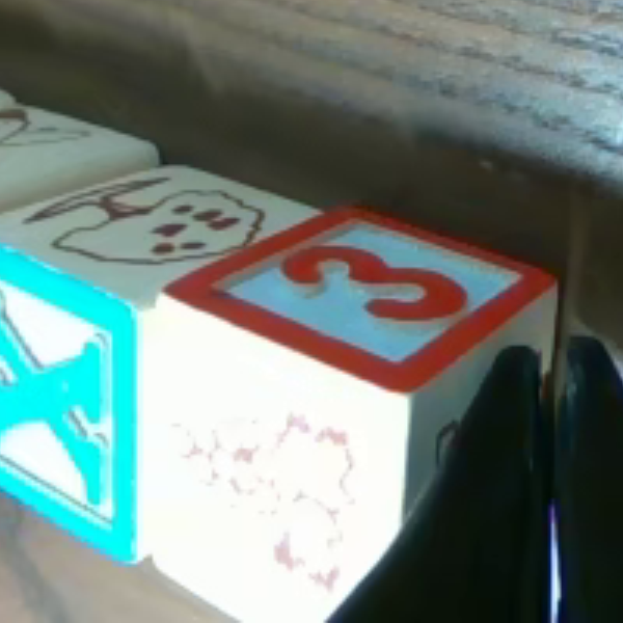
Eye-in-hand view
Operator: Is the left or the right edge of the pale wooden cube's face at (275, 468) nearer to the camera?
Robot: The right edge.
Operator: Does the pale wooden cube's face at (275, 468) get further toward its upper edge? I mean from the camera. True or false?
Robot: False.
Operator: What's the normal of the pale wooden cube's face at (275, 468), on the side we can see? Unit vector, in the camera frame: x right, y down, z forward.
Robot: [-0.61, 0.33, -0.72]
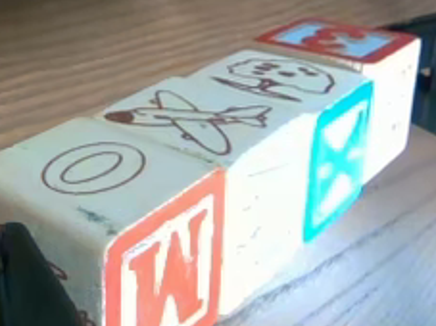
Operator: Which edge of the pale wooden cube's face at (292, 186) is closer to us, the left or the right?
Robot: The left edge.
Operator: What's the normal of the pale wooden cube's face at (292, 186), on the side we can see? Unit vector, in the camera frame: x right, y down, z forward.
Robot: [0.84, 0.28, -0.47]
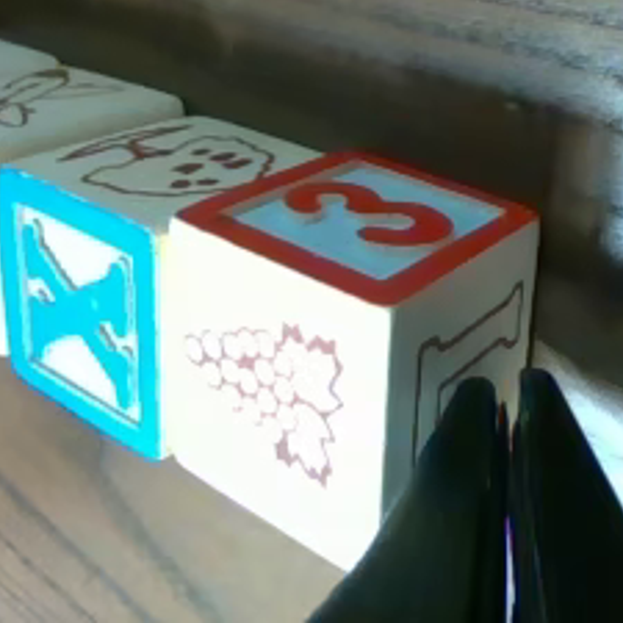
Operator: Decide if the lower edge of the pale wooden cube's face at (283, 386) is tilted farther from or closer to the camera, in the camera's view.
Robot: Farther from the camera.
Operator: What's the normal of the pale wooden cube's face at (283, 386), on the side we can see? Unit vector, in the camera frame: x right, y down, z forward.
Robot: [-0.66, 0.35, -0.67]
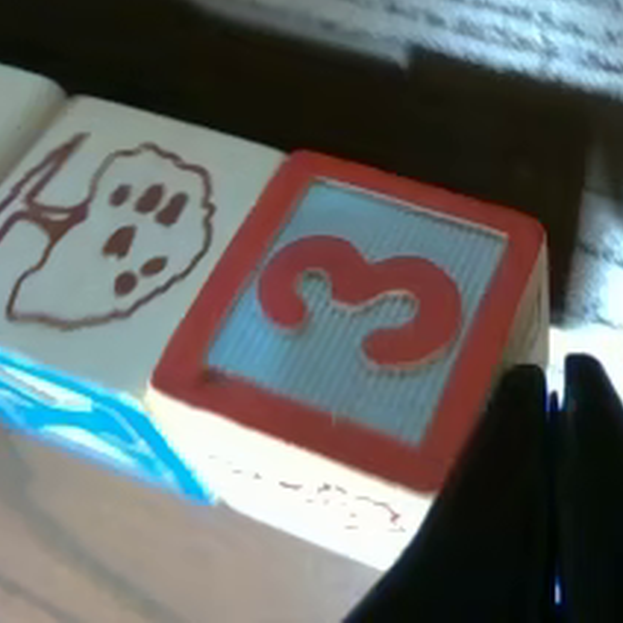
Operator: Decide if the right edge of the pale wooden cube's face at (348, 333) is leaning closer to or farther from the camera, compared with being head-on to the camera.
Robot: Closer to the camera.
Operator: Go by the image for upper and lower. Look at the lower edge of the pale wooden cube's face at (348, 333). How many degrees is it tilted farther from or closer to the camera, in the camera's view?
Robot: 25 degrees closer to the camera.
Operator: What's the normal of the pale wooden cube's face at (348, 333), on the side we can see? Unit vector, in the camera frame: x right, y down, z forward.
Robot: [-0.21, -0.44, -0.87]
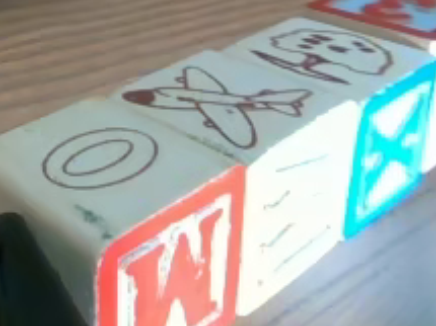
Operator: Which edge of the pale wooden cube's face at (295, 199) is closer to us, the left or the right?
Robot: The left edge.
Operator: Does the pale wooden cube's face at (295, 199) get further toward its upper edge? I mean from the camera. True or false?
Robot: False.
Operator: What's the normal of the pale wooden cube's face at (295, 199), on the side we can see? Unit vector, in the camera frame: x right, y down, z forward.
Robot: [0.77, 0.36, -0.52]
